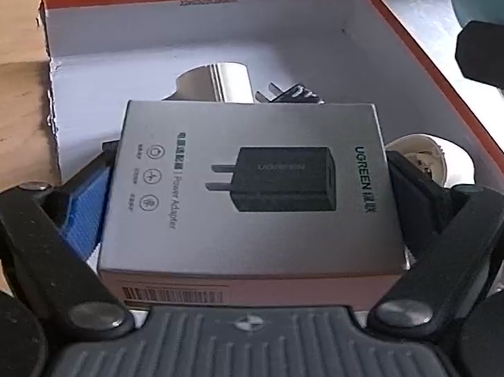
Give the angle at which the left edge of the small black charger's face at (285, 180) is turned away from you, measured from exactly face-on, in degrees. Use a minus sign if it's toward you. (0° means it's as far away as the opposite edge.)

-4

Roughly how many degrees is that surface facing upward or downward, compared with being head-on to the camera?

up by 35°

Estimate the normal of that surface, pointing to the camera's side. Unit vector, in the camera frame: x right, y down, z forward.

(0.02, -0.56, -0.83)

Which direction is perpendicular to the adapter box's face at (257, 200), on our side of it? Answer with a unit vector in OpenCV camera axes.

(0.02, -0.56, -0.83)

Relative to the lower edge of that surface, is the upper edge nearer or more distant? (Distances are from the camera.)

more distant

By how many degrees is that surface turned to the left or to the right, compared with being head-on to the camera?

right by 2°

